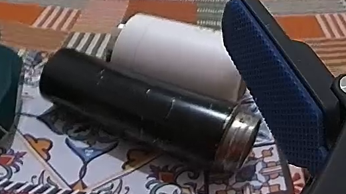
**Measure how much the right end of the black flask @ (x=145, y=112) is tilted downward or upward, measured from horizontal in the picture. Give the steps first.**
Ends: right (x=249, y=152); left (x=44, y=63)
Result: 24° down.

